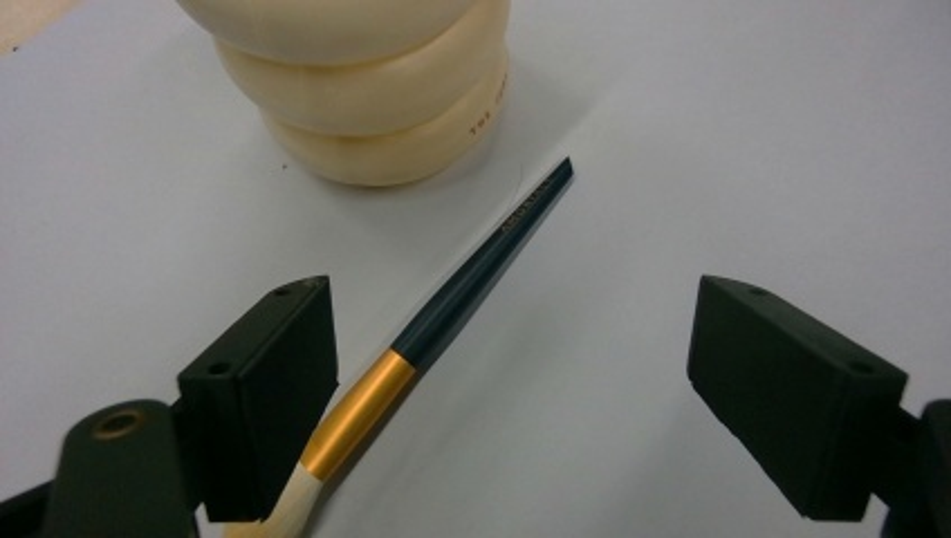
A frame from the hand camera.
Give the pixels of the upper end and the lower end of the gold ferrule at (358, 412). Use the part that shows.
(404, 359) and (308, 470)
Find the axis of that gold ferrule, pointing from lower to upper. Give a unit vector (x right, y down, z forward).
[0.64, -0.73, 0.23]
